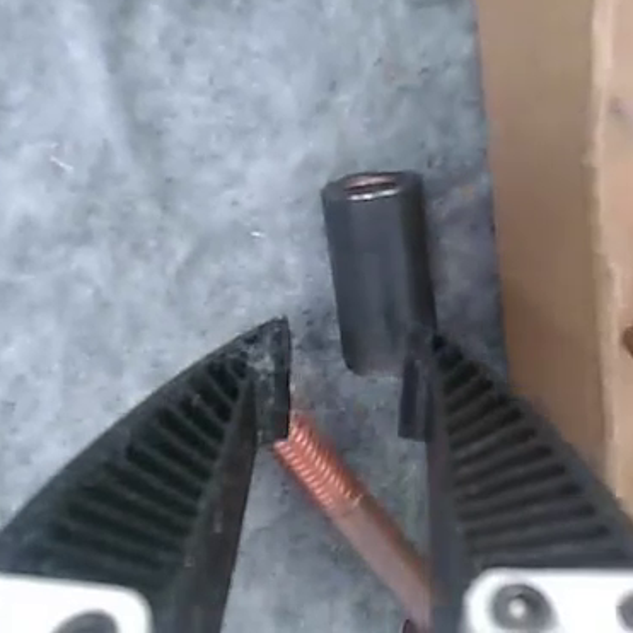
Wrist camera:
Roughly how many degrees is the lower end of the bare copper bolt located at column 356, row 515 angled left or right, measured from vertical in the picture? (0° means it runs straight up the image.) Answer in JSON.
{"direction": "right", "degrees": 39}
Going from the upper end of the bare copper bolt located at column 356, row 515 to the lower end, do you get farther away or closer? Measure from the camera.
farther away
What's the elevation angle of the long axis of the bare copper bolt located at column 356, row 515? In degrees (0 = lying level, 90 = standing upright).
1 degree
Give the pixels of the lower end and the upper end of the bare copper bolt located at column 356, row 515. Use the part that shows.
column 438, row 615 and column 281, row 423
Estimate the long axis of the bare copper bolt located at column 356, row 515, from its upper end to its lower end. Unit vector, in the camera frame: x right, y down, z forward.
[0.57, 0.74, 0.35]
